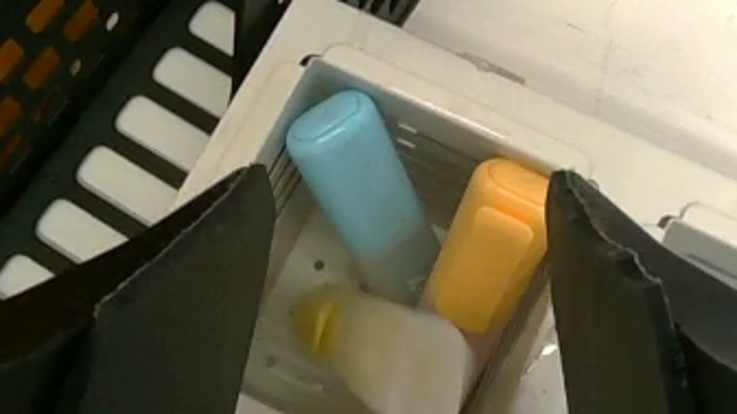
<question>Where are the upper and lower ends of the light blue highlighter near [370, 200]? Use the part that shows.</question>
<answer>[319, 101] and [421, 299]</answer>
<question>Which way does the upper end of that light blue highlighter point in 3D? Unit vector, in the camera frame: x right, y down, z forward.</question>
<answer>(-0.35, -0.67, -0.66)</answer>
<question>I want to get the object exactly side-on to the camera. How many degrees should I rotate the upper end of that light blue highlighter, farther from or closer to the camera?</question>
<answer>turn it farther from the camera by 42 degrees</answer>
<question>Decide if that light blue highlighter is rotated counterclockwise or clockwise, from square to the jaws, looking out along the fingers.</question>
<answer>CCW</answer>
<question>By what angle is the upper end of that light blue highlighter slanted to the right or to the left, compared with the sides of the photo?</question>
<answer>left by 27 degrees</answer>
